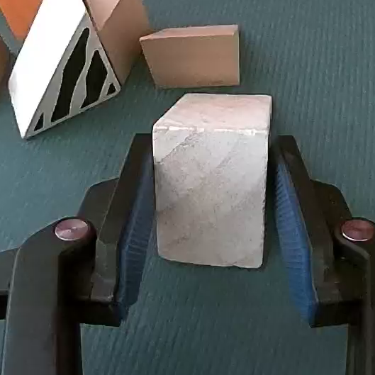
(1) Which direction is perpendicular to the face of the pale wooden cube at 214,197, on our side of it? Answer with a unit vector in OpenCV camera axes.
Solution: [-0.21, 0.38, -0.90]
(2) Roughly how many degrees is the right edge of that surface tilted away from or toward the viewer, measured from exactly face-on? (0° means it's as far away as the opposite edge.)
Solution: toward by 10 deg
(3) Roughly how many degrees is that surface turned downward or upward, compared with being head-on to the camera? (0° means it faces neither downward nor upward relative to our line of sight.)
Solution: down by 24 deg
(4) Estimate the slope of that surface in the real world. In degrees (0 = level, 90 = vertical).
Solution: 43 deg
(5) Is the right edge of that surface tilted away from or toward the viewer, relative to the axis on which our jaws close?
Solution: toward
